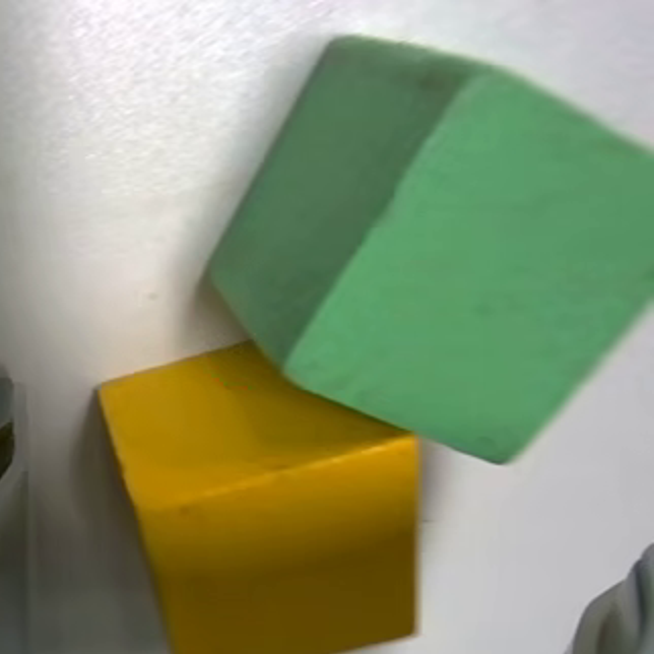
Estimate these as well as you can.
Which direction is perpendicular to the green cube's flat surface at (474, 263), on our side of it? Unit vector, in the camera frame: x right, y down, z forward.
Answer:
(0.32, 0.36, -0.88)
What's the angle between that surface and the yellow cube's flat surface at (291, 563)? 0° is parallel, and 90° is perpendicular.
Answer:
2 degrees
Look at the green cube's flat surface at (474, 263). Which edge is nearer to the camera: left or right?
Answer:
left
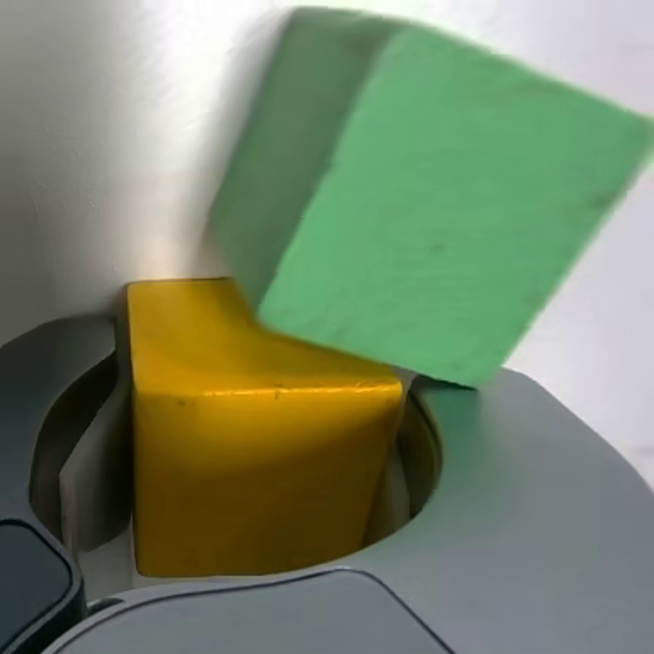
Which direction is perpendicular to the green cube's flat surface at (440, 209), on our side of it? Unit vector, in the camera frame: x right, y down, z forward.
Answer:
(0.28, 0.33, -0.90)
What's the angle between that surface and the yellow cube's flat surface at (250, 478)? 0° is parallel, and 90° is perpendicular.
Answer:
6 degrees
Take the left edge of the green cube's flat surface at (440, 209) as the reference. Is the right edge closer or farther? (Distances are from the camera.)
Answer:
farther
